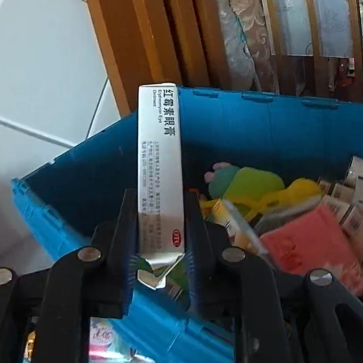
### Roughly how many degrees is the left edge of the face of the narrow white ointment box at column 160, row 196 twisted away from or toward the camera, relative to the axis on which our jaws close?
1° toward

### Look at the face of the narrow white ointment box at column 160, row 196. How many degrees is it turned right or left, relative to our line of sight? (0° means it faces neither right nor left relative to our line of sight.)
2° right

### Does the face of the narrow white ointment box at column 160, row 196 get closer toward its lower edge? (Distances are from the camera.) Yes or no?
yes

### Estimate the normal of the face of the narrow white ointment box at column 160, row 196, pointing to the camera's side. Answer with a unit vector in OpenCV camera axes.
[0.11, -0.22, -0.97]

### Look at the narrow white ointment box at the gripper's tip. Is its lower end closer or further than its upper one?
closer

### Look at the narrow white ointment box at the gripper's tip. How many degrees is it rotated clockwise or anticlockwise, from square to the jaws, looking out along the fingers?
1° anticlockwise

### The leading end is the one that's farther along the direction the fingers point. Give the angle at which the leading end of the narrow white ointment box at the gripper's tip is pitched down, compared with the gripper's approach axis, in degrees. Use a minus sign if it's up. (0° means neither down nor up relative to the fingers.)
-52

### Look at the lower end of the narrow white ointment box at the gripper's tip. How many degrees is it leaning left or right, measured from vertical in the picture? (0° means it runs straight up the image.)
1° right

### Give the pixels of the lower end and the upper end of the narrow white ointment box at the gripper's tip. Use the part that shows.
column 161, row 269 and column 158, row 83

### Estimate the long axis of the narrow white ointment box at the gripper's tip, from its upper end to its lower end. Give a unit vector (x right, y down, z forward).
[0.04, 0.98, -0.20]

